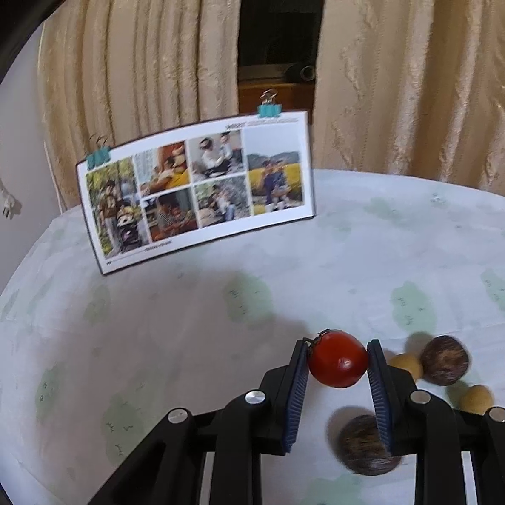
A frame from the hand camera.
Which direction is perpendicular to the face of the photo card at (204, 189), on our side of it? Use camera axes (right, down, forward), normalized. (0.19, 0.30, -0.93)
